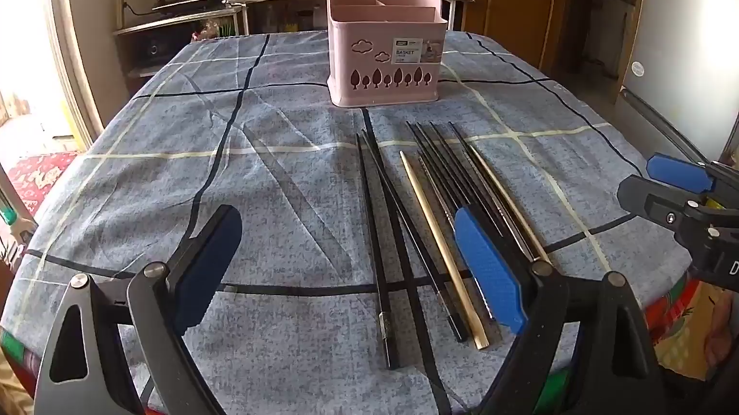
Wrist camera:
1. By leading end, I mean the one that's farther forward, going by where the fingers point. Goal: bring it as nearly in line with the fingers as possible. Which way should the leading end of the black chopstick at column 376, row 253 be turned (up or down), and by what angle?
turn it down by 18°
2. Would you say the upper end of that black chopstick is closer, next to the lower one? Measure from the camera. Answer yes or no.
no
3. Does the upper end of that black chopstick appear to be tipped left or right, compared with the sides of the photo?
left
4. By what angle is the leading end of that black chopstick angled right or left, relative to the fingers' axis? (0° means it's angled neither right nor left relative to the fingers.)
left by 4°
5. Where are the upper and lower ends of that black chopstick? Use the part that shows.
column 357, row 134 and column 393, row 369
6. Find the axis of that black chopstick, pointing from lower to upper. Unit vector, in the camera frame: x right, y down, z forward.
(-0.12, -0.75, 0.65)
